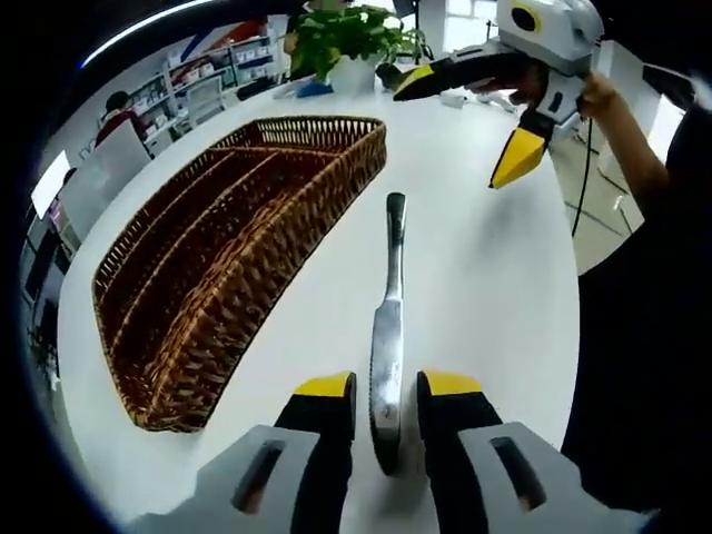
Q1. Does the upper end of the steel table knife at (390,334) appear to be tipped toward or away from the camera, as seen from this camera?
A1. away from the camera

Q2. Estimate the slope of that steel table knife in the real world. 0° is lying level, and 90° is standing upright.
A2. 0°

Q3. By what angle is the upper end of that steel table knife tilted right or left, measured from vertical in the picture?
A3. 4° right

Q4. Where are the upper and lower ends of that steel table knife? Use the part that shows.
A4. (398,192) and (379,474)

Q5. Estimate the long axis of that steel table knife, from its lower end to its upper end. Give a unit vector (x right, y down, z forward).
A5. (0.14, -0.81, 0.58)

